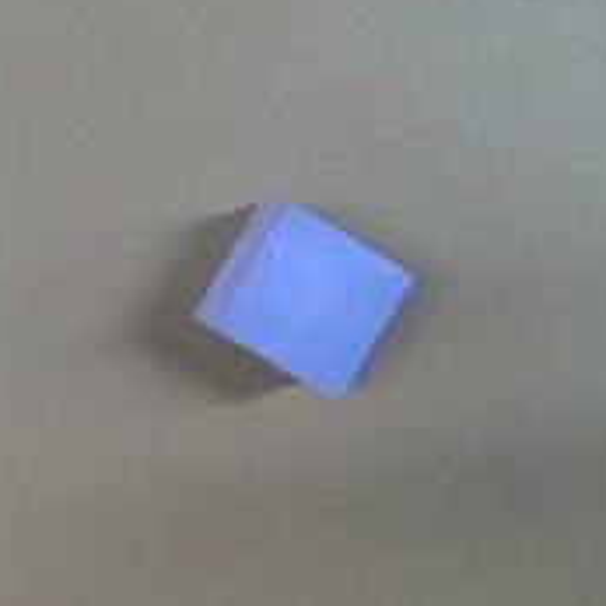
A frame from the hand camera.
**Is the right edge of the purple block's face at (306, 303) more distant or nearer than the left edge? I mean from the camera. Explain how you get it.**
Normal (right, down, forward): [0.26, 0.07, -0.96]
Result: More distant.

